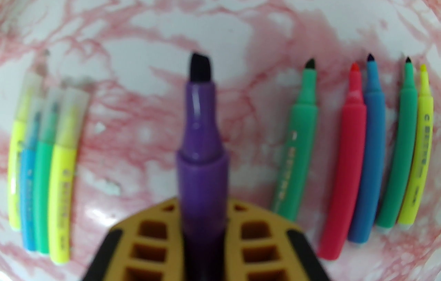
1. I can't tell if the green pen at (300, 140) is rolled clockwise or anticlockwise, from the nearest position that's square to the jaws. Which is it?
Clockwise.
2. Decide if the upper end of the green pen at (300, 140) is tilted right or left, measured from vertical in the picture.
Right.
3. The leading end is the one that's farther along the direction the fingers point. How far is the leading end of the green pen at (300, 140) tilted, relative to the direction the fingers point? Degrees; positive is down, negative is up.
-53
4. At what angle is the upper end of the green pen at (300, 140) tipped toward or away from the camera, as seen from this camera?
Away by 4°.
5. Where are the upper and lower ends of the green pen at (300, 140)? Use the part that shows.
(310, 58) and (280, 219)
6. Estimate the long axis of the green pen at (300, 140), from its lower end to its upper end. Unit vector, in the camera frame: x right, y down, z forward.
(0.20, -0.98, -0.01)
